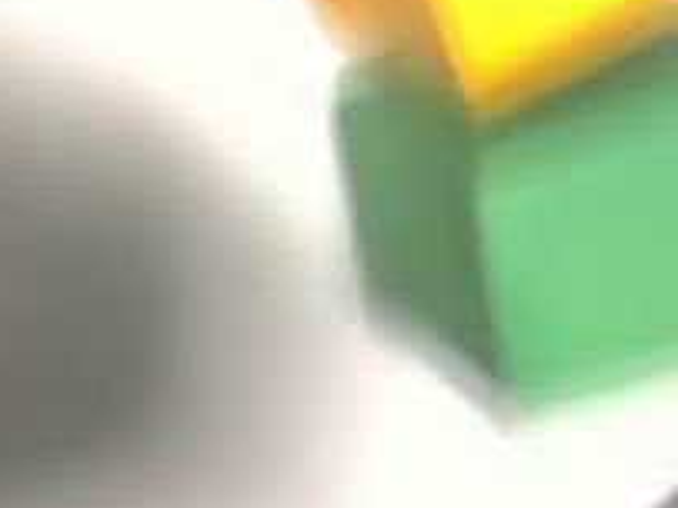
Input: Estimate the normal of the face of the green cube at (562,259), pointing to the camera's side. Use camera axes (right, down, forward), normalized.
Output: [0.30, 0.33, -0.90]
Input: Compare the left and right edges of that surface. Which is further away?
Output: The right edge
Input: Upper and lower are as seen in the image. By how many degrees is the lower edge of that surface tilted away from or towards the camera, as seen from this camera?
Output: Away from the camera by 21°
